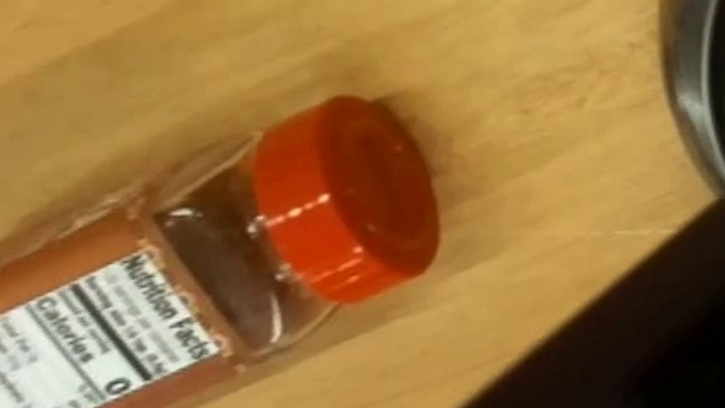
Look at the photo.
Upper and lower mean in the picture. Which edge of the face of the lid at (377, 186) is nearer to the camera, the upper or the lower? Lower.
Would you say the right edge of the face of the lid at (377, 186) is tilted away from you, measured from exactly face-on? Yes.
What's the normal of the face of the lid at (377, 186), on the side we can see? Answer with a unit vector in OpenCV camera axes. [0.77, -0.36, -0.53]
